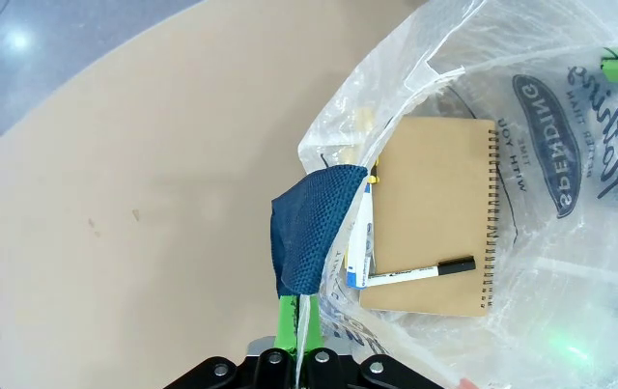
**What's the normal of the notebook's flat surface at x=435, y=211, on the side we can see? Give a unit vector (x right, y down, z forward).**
x=-0.09, y=-0.04, z=-0.99

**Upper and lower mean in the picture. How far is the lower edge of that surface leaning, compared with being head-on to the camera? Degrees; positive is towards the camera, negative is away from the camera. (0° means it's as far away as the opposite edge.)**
0

